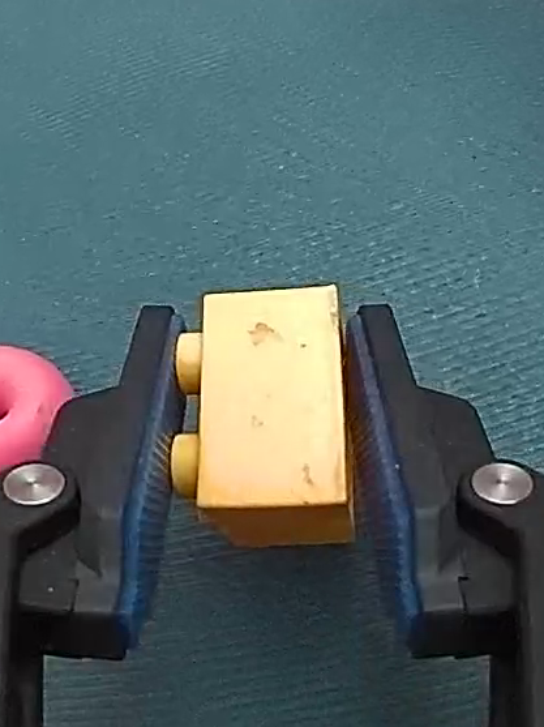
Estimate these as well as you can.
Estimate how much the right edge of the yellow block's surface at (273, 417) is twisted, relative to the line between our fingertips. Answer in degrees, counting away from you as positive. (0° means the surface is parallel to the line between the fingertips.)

-3

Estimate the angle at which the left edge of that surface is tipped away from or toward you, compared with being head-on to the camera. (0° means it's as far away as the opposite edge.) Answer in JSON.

{"direction": "away", "degrees": 2}

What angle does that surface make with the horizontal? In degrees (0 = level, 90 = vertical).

10 deg

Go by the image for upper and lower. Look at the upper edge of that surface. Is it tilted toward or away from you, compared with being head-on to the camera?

away

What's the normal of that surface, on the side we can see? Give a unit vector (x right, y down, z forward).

[-0.03, -0.45, -0.89]

